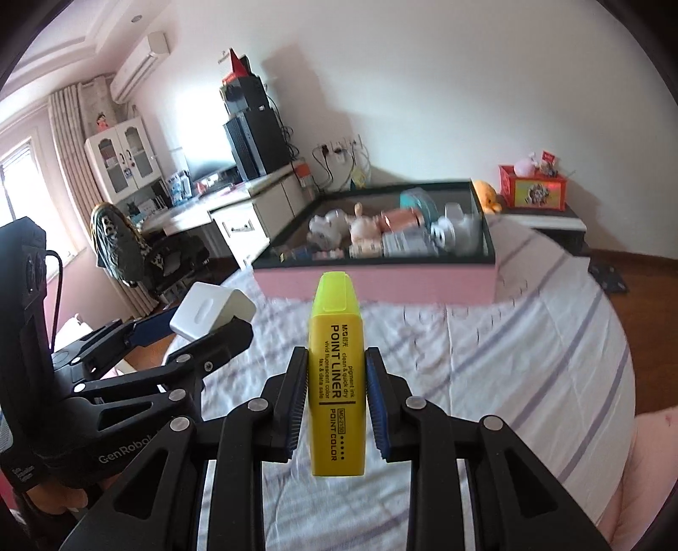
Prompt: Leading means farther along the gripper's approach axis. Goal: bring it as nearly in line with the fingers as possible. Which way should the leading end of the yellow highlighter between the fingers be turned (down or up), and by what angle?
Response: Turn it down by 43 deg.

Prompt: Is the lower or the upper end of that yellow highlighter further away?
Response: Upper.

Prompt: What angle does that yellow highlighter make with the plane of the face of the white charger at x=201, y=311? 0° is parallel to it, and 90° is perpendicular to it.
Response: 3 deg.

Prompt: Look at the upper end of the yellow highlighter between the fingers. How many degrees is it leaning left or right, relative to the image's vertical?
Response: Left by 1 deg.

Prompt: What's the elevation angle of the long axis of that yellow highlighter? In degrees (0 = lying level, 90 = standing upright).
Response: 20 deg.

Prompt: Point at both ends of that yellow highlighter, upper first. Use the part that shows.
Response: x=334, y=271 and x=337, y=476

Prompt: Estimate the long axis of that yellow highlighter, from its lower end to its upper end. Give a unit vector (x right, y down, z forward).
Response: [-0.02, -0.81, 0.59]

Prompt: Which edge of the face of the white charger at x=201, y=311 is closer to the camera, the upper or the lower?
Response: Lower.

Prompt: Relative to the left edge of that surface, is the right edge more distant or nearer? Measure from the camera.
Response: Nearer.

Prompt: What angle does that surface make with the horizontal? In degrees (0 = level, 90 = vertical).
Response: 17 deg.

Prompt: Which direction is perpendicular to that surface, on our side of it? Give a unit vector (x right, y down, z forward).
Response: [-0.36, -0.58, -0.73]

